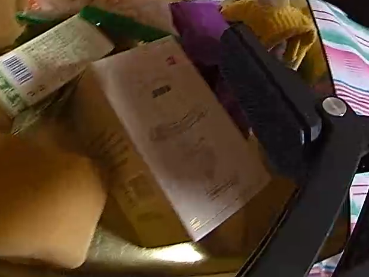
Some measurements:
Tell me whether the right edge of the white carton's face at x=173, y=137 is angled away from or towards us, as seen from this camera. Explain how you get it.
Normal (right, down, forward): x=0.46, y=-0.33, z=-0.82
Result: Away from us.
